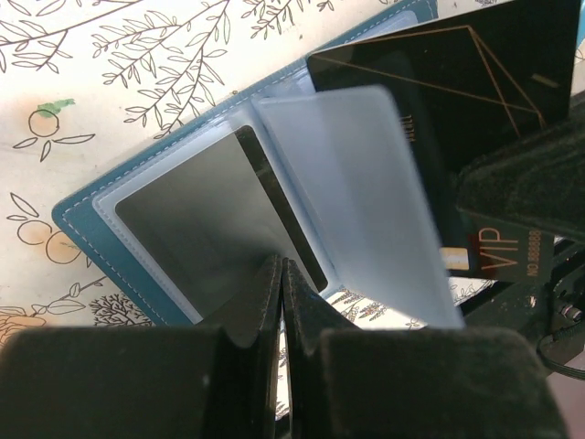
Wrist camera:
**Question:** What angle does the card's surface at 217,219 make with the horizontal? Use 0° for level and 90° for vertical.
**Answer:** 3°

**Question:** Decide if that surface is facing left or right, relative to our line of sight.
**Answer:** right

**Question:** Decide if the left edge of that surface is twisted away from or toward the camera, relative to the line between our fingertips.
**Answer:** toward the camera

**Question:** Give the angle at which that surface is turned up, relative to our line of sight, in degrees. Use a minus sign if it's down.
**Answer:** -19

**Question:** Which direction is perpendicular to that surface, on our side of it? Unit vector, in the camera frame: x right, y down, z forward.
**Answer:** x=0.36, y=0.31, z=-0.88

